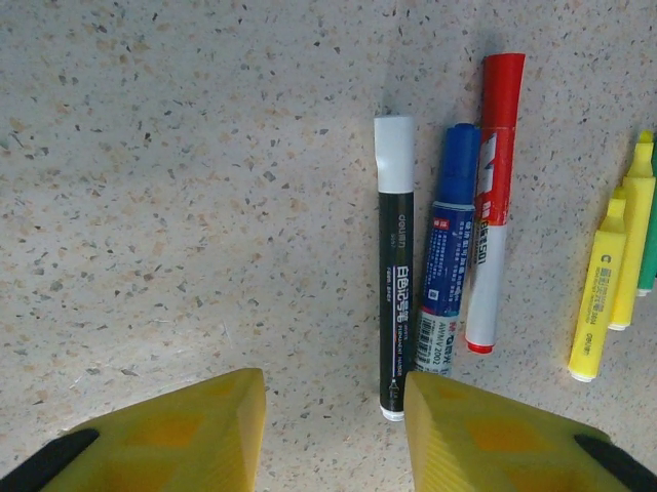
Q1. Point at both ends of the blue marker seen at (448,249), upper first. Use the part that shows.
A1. (463,123) and (433,373)

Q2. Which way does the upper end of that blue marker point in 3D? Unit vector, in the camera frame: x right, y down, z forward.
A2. [0.07, -0.98, -0.17]

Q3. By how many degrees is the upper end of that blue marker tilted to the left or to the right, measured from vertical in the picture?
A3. 7 degrees right

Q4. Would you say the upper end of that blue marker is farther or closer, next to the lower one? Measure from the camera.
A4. closer

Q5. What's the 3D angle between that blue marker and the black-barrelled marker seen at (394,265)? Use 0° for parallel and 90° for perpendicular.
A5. 9 degrees

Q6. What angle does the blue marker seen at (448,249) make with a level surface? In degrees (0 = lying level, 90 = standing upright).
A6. 4 degrees

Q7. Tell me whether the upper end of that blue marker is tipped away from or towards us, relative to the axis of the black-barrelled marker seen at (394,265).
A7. away

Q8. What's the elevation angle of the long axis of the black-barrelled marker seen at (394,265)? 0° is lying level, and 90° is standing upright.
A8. 0 degrees

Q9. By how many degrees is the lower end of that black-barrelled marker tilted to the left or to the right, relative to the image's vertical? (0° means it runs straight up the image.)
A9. 0 degrees

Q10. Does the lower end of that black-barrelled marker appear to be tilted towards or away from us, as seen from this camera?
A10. away

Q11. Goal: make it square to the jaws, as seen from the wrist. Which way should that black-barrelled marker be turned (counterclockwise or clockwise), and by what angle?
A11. turn it 2 degrees CW

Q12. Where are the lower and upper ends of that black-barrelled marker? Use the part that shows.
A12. (393,420) and (395,114)

